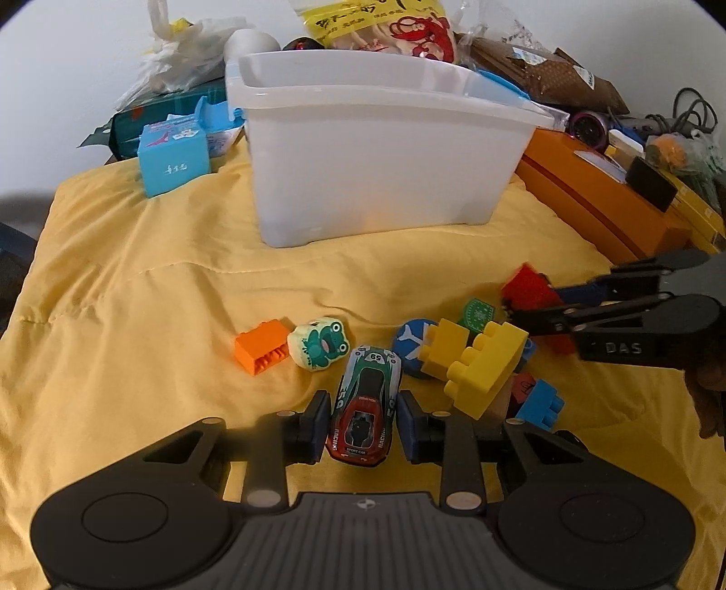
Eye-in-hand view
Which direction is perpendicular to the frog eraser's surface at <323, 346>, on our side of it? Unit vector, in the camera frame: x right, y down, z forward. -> [0.59, 0.00, -0.81]
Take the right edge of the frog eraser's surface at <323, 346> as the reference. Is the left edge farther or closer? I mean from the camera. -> closer
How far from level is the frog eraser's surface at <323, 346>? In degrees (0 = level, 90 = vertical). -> 50°
